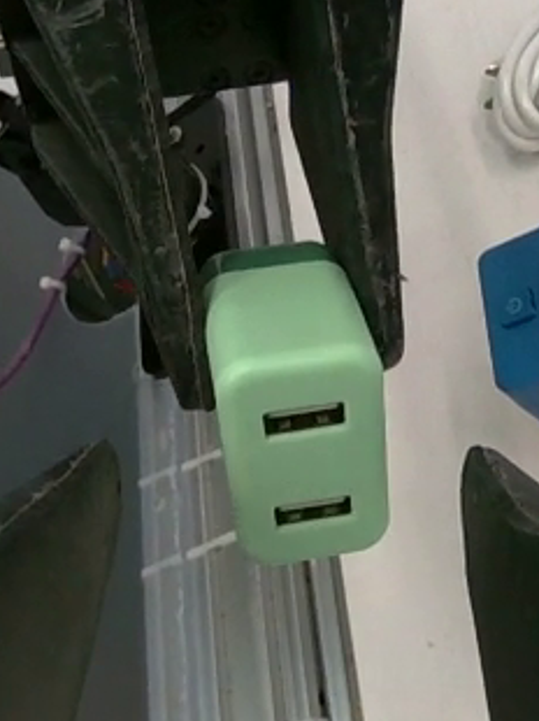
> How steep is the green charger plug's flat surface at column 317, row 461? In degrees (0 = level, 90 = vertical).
65°
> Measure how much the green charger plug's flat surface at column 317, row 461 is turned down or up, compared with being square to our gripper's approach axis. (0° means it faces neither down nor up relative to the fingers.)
23° up
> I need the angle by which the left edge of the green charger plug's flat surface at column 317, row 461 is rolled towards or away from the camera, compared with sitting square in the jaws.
8° towards the camera
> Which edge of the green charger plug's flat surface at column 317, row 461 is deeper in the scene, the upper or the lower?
The lower edge
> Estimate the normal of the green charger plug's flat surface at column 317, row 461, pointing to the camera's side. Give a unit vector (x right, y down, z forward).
(0.08, 0.47, -0.88)
